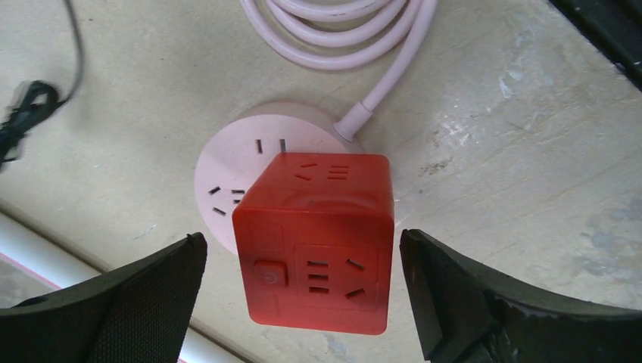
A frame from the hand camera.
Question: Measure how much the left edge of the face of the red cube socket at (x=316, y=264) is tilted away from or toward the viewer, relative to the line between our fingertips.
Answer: Away by 10°

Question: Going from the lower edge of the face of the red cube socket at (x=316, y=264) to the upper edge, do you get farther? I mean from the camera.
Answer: No

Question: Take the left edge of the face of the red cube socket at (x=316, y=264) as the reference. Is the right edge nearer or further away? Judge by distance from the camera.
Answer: Nearer

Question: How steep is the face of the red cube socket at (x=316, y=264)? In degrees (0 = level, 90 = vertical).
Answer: 3°

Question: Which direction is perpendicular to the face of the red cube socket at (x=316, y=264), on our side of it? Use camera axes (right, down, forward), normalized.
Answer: [-0.18, 0.37, -0.91]

